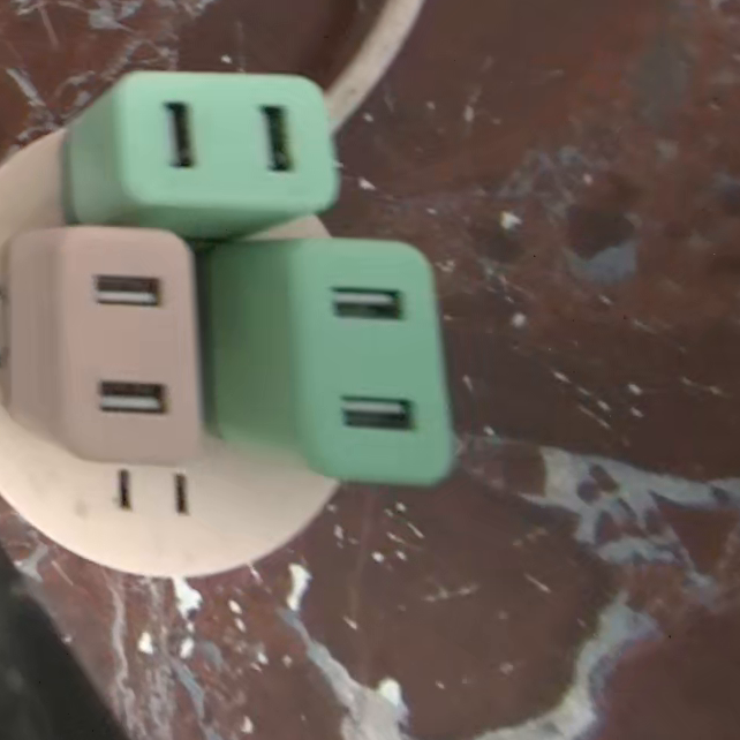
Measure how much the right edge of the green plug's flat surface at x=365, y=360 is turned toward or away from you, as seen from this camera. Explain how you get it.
Normal (right, down, forward): (0.53, 0.06, -0.84)
Result: Away by 32°.
